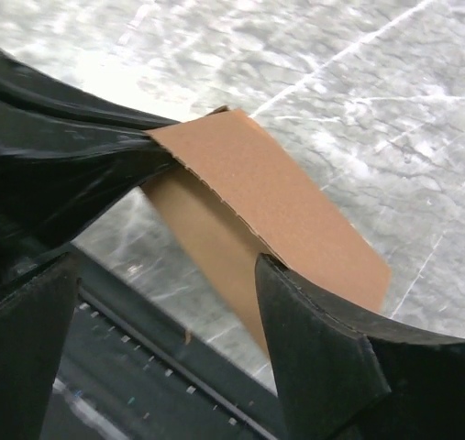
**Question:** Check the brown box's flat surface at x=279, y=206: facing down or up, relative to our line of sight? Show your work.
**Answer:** Normal (right, down, forward): x=0.53, y=-0.50, z=-0.69
Result: up

